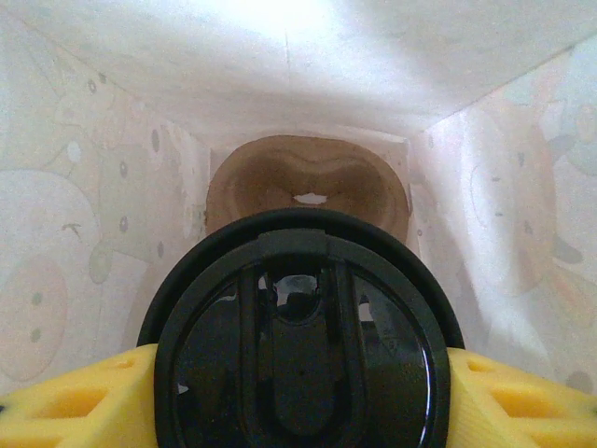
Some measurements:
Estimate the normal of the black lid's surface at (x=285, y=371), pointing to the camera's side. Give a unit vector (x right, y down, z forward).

x=0.04, y=-0.33, z=-0.94

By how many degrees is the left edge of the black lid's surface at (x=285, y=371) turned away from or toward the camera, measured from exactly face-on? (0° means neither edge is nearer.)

1° toward

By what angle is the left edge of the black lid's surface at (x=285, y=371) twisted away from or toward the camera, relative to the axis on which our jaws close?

3° toward

